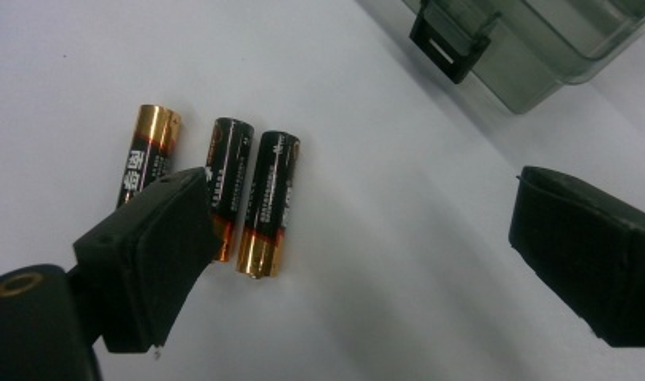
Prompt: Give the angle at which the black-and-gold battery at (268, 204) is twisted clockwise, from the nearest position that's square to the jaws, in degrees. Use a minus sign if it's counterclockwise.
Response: 9

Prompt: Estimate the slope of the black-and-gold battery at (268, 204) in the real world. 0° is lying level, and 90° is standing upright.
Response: 1°

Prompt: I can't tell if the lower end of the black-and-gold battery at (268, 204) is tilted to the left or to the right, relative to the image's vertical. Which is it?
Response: Left

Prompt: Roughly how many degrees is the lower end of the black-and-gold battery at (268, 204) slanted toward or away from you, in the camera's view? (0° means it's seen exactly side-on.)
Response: Toward by 5°

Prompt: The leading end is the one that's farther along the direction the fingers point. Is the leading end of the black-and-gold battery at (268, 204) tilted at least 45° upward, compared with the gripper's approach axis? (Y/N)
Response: Y

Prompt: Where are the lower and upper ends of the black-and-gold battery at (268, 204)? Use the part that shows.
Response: (255, 278) and (281, 132)

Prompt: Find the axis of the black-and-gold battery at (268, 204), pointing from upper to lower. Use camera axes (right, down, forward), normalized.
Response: (-0.15, 0.98, -0.14)

